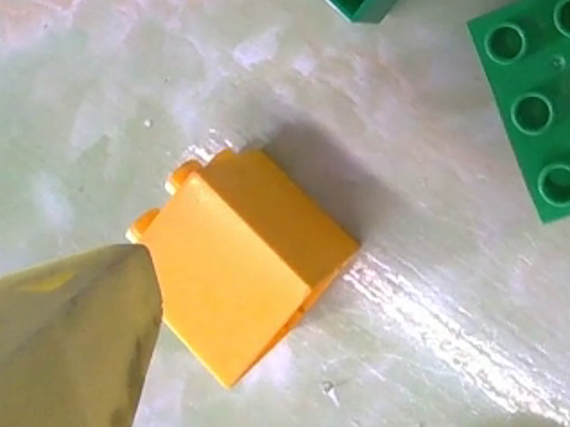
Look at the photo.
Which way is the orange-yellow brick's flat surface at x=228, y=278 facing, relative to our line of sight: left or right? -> left
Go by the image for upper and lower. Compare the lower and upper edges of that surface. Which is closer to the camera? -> upper
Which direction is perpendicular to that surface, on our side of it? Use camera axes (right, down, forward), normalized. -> [-0.40, 0.21, -0.89]
